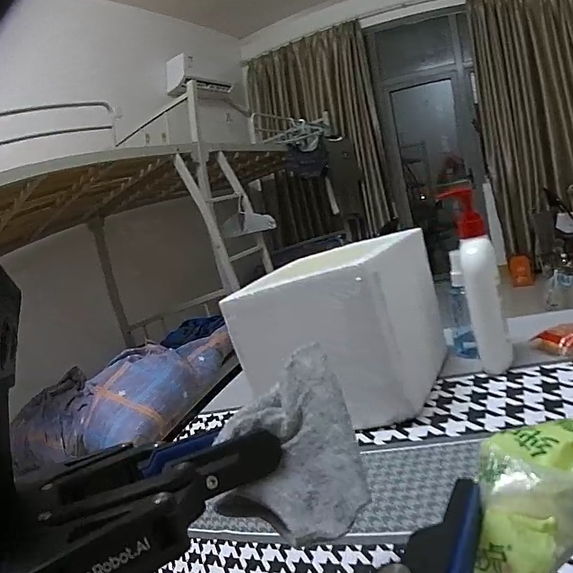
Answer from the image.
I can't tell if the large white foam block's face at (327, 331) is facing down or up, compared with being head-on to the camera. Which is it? down
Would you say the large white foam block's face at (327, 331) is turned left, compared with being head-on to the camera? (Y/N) Y
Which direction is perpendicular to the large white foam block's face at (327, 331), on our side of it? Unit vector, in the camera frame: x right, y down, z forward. x=-0.49, y=0.33, z=-0.81
